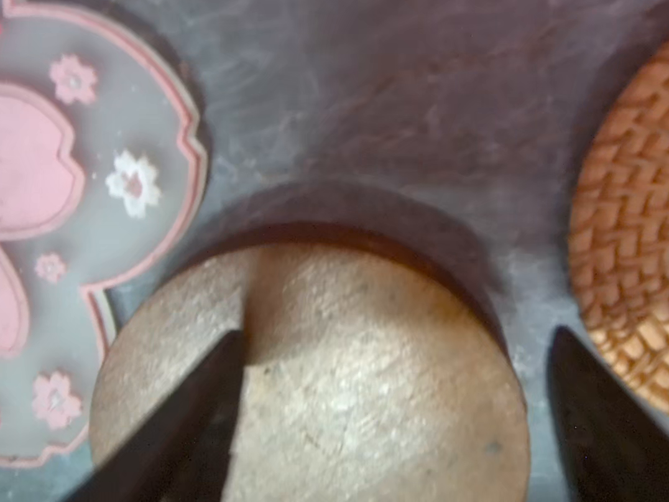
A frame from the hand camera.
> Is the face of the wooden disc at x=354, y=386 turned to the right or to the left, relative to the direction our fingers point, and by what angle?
2 degrees to the left
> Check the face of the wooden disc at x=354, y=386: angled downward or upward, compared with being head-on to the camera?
downward
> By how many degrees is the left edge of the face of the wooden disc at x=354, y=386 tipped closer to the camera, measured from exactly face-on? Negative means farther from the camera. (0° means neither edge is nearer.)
-8
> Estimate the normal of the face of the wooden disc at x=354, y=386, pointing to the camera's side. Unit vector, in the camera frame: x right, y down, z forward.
[-0.15, 0.45, -0.88]
